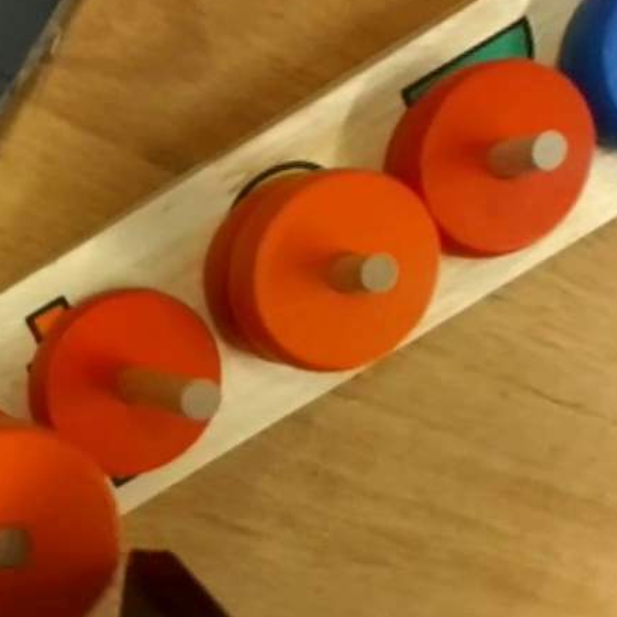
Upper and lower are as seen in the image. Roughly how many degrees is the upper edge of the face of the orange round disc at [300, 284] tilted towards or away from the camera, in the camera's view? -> Towards the camera by 2 deg
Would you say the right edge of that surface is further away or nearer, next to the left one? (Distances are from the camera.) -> Further away
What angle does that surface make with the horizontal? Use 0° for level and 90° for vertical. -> 1 deg
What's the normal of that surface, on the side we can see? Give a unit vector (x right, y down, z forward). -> [0.49, 0.05, -0.87]
